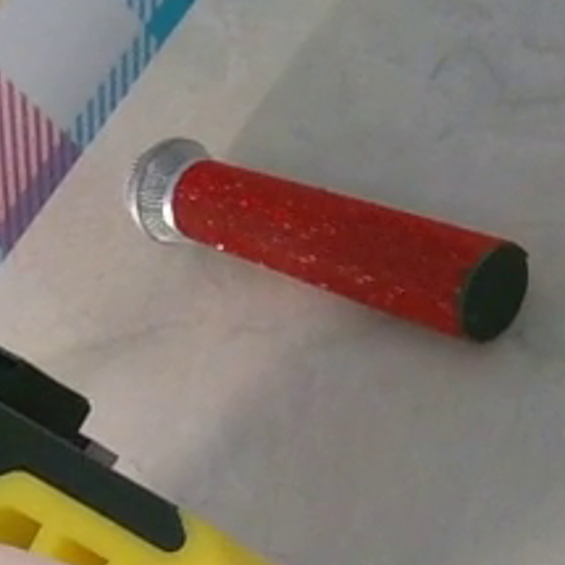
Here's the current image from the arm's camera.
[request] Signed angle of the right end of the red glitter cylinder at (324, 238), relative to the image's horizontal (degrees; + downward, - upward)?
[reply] 18
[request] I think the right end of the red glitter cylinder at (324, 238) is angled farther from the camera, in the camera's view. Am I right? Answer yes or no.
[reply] no
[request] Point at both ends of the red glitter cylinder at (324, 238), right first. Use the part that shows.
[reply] (520, 304) and (131, 174)
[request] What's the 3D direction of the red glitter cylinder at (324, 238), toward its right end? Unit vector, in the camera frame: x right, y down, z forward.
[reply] x=0.66, y=0.26, z=-0.71
